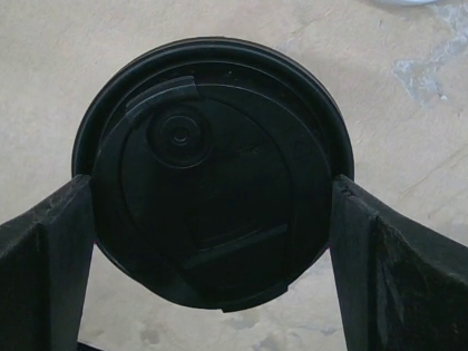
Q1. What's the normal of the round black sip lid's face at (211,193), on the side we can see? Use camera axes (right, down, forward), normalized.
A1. x=-0.02, y=0.33, z=-0.94

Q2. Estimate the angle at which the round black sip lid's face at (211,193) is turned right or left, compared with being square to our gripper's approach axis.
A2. 4 degrees left.

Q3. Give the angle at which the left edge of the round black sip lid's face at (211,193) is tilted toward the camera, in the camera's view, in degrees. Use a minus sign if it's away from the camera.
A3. -4

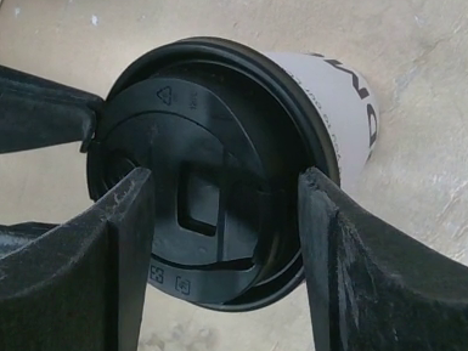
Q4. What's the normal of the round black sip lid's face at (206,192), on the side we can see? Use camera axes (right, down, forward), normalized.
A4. x=-0.53, y=0.28, z=-0.80

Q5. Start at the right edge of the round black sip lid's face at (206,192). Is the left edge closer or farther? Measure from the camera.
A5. Farther.

